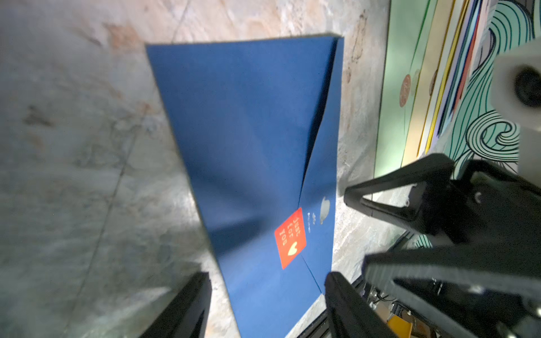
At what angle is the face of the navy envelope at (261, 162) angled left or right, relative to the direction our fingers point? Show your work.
Normal (right, down, forward): x=0.64, y=0.28, z=-0.72
Fingers: x=-0.02, y=-0.44, z=0.90
Result: Right by 39°
